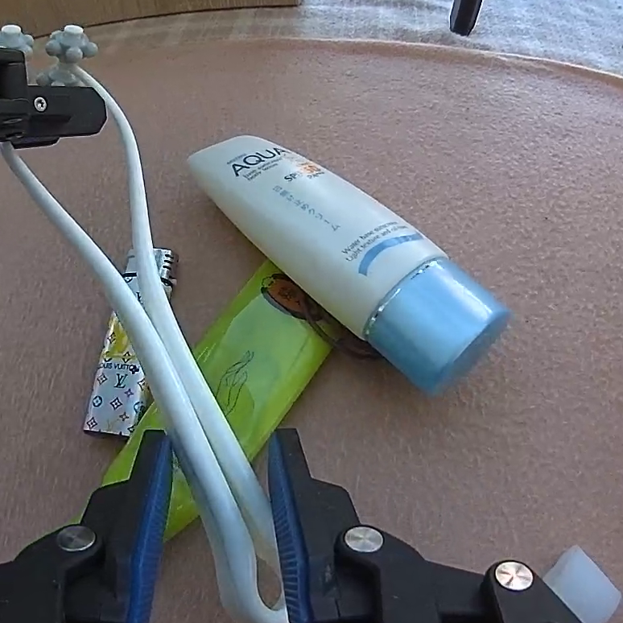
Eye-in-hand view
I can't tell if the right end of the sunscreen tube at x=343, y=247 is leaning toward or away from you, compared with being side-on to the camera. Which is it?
toward
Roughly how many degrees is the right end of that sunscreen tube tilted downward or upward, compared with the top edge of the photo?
39 degrees down
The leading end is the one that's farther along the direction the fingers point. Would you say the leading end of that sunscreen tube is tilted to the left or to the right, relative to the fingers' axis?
left
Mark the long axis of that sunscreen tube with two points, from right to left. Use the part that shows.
x=476, y=363 and x=202, y=139
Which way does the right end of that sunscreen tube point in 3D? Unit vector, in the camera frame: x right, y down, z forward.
[0.63, 0.62, -0.47]
